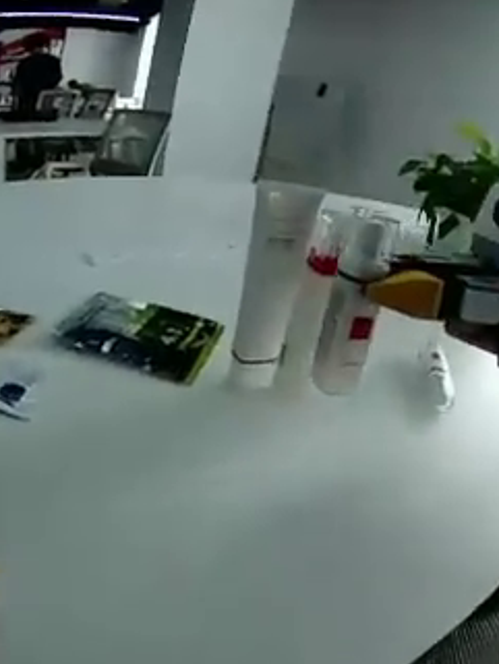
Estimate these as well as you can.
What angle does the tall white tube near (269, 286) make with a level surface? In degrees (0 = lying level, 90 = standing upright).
88°

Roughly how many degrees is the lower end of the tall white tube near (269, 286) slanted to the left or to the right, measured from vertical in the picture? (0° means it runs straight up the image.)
left by 12°

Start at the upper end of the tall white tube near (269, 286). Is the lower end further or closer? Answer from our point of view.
further

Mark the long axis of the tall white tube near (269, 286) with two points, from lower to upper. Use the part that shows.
(246, 389) and (292, 184)

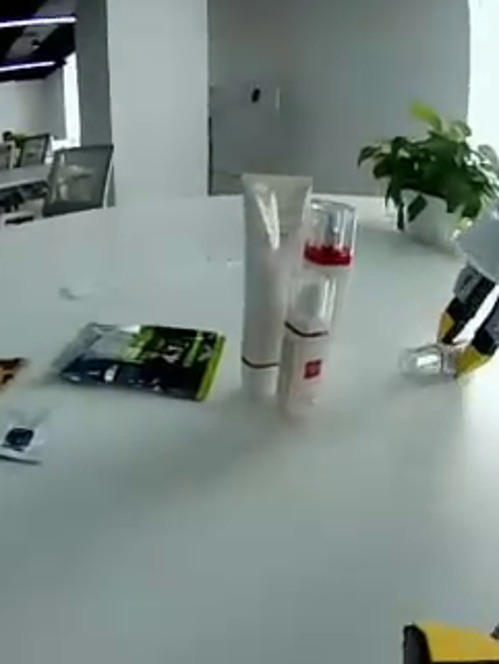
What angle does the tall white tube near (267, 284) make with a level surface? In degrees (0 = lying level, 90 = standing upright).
88°

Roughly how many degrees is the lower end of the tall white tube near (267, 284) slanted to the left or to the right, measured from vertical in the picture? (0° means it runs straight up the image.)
left by 6°

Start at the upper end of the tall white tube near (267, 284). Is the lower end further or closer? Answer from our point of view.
further

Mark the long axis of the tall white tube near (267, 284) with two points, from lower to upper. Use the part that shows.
(254, 395) and (276, 173)

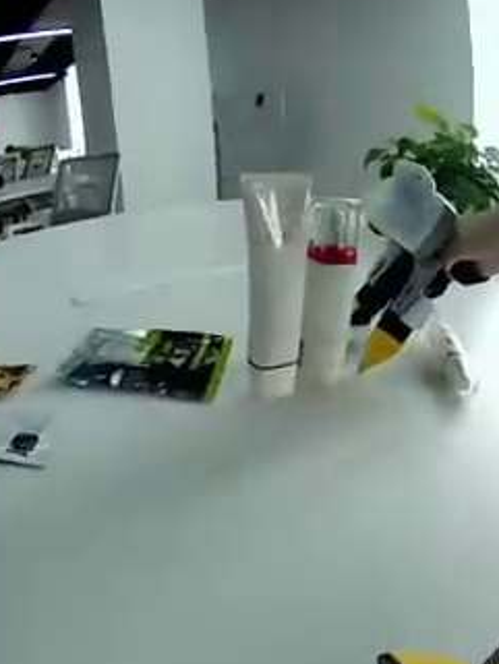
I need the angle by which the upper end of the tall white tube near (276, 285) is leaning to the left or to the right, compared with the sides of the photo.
right by 1°

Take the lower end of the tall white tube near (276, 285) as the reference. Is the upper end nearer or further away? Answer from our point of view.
nearer

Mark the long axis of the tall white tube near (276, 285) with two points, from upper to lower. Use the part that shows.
(275, 172) and (271, 399)

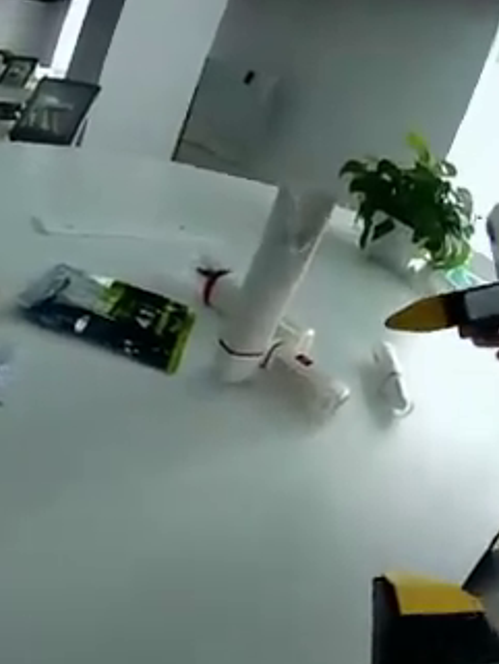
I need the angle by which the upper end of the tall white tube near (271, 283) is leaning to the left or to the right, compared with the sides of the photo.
right by 25°

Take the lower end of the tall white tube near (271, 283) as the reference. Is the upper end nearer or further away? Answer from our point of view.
nearer

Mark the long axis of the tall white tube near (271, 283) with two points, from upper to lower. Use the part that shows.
(314, 185) and (225, 380)

